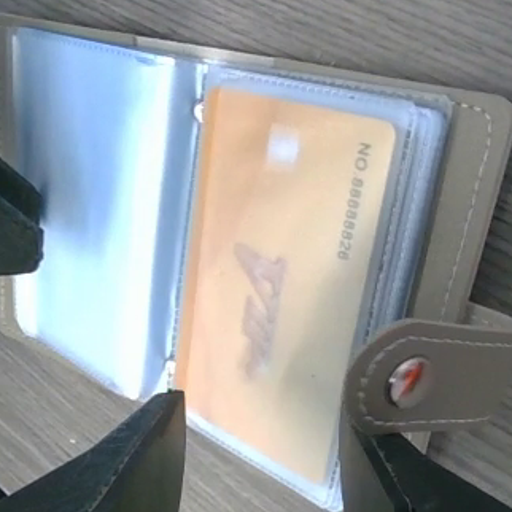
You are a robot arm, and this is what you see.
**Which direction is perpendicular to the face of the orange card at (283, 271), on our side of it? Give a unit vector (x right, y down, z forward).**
x=-0.59, y=0.12, z=-0.80

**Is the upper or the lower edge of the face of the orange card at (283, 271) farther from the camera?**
the lower edge

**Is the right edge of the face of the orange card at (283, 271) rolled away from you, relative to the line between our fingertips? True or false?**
false

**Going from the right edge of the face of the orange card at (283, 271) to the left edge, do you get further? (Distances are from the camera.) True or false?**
true

